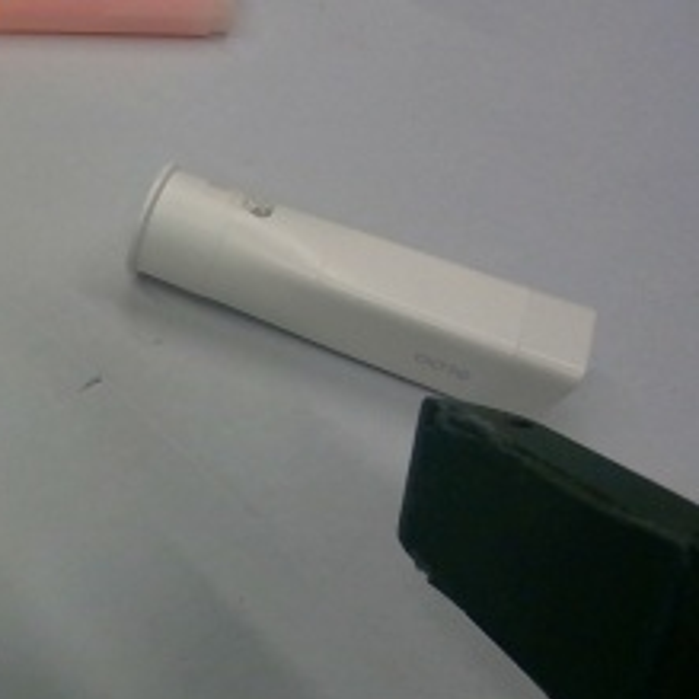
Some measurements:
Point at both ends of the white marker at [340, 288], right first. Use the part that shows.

[577, 384] and [145, 209]

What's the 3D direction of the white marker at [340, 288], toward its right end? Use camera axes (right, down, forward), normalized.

x=0.89, y=0.43, z=0.13

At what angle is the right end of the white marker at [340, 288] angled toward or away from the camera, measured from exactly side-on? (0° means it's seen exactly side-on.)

Away from the camera by 5°.

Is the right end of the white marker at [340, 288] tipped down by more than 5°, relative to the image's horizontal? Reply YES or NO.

YES

